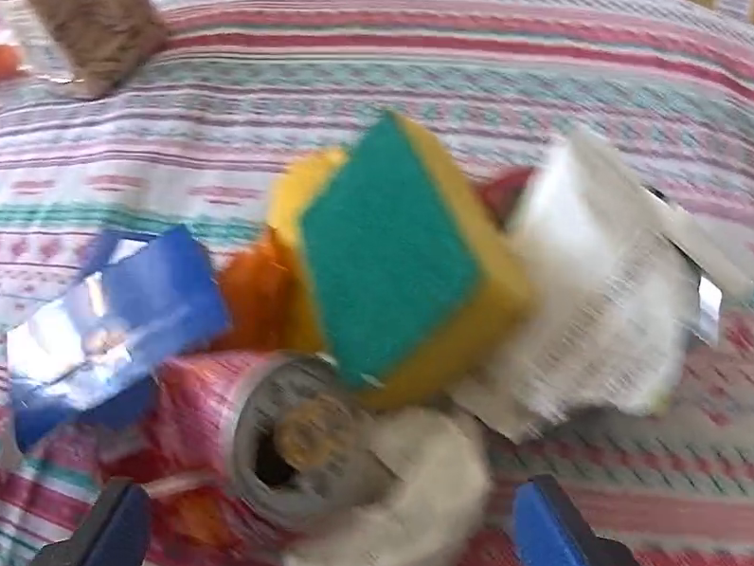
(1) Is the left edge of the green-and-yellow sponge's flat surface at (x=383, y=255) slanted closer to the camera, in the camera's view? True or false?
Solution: False
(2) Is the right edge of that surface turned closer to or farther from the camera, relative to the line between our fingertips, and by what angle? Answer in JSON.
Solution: {"direction": "closer", "degrees": 51}
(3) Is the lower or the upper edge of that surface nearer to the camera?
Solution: The lower edge
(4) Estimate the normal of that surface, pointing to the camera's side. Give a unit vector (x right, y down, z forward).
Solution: x=-0.73, y=-0.25, z=-0.63
